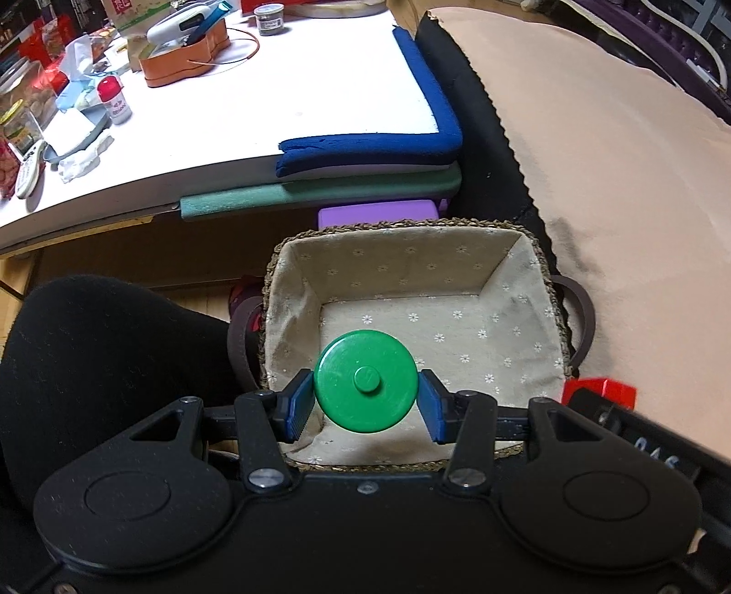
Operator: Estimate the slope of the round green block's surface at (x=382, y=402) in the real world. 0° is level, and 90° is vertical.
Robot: 4 deg
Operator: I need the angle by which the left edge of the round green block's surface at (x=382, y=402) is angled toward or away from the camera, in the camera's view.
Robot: toward by 4 deg
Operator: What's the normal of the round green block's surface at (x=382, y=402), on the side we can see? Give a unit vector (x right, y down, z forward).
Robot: (0.02, -0.32, -0.95)
